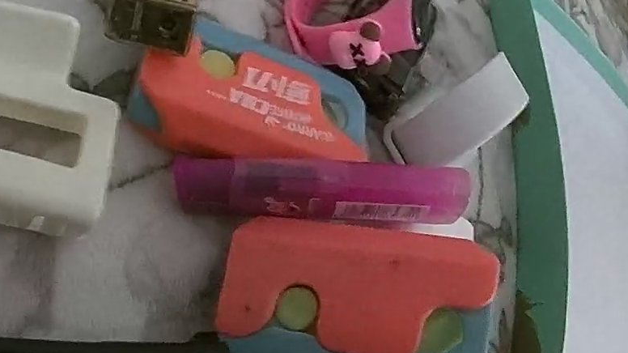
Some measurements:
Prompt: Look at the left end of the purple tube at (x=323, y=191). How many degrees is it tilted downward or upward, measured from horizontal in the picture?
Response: Upward by 3°.

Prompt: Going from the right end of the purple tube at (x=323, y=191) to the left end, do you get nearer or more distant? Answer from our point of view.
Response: Nearer.

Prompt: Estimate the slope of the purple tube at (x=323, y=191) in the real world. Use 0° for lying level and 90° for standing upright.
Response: 25°.

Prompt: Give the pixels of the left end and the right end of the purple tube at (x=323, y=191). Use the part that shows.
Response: (x=171, y=184) and (x=471, y=201)

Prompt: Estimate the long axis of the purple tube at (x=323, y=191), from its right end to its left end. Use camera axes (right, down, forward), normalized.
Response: x=-0.99, y=-0.04, z=-0.13

